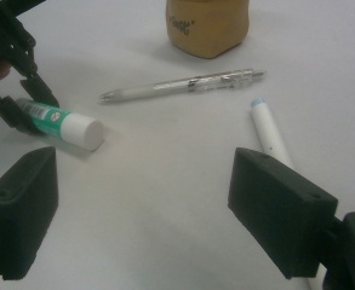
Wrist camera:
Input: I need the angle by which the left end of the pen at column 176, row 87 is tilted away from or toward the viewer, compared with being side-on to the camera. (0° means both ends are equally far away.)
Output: 1 degree toward the viewer
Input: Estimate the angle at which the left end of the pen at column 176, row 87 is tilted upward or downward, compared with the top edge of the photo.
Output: 8 degrees downward
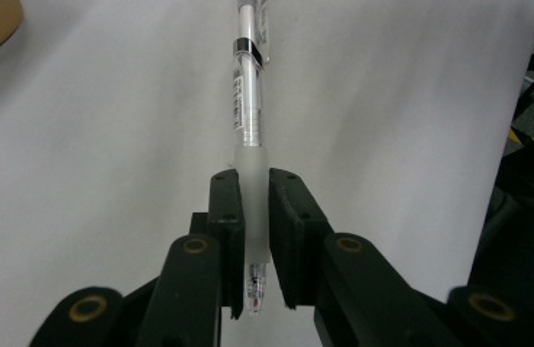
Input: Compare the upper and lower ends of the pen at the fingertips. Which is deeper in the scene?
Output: the upper end
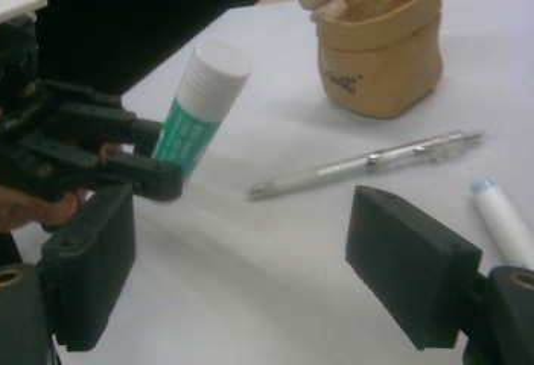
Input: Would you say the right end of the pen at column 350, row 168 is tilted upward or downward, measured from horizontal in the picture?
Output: upward
